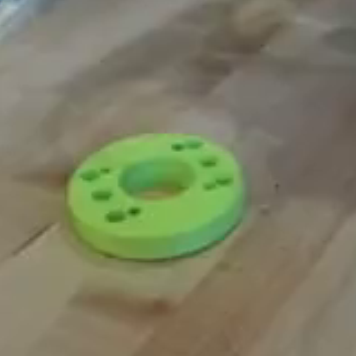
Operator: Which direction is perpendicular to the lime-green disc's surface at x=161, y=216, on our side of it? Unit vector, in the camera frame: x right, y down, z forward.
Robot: [-0.09, -0.79, -0.61]
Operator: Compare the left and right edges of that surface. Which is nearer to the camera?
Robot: Right.
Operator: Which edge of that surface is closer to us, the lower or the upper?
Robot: Lower.
